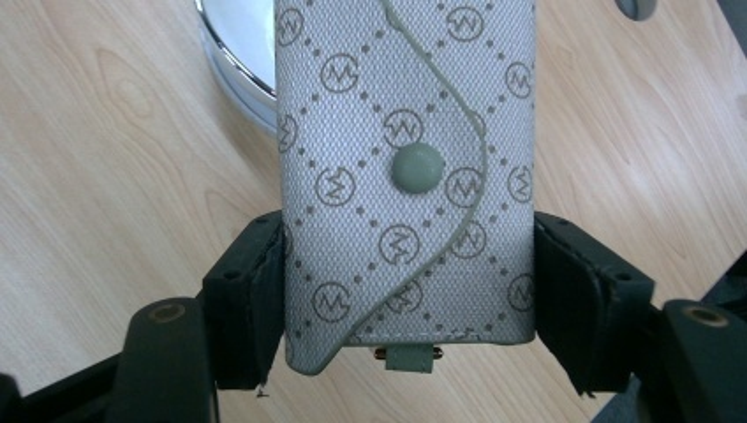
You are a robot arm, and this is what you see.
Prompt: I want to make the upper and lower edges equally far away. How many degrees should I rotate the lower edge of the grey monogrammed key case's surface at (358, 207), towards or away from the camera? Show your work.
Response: Normal (right, down, forward): (0.02, 0.07, -1.00)
Result: turn it 3° towards the camera

